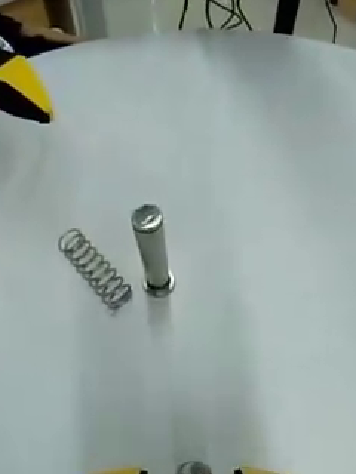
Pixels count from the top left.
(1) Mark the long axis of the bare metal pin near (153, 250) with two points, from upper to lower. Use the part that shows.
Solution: (143, 205) and (162, 296)
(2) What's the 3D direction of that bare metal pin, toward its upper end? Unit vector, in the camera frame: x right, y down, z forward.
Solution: [-0.04, -0.56, -0.83]
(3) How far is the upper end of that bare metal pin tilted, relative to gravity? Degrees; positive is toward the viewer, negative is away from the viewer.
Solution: 0
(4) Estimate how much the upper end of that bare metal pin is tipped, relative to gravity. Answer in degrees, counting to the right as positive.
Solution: -1
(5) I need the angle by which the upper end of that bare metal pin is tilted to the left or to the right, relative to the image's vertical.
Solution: To the left by 12°.
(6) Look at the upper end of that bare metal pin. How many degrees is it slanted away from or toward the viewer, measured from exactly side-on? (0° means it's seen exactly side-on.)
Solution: Toward the viewer by 60°.
